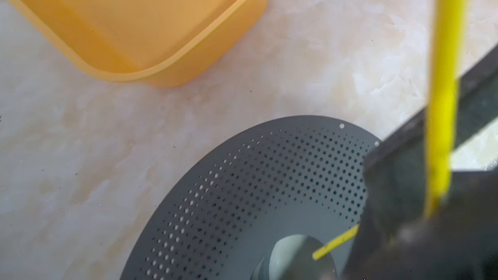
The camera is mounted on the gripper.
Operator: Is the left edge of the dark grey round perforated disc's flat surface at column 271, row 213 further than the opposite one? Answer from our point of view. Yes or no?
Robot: yes
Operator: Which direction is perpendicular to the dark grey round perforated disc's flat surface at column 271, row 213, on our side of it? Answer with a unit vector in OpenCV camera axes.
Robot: (-0.27, -0.11, -0.96)
